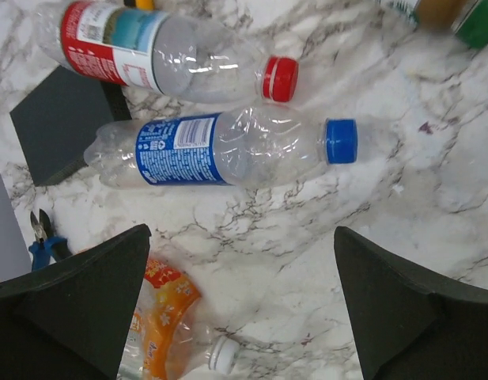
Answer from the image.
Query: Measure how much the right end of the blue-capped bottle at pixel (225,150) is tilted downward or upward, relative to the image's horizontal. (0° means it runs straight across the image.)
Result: 4 deg up
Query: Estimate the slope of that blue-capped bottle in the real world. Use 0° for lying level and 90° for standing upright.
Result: 6 deg
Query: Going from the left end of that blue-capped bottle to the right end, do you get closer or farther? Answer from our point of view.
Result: closer
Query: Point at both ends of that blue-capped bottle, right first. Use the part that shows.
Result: (357,141) and (85,161)
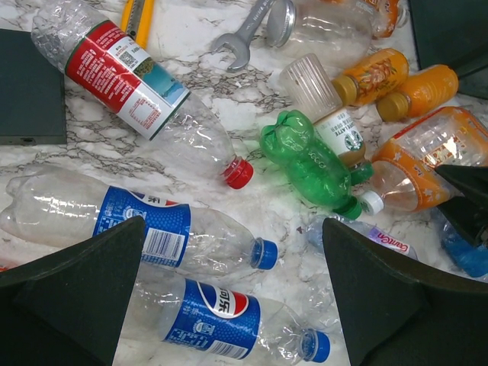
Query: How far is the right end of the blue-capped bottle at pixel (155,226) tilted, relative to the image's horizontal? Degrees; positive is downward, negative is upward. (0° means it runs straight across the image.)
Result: 15
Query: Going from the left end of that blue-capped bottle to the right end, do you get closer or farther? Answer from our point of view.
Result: farther
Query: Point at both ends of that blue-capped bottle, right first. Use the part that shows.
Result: (277,259) and (7,185)
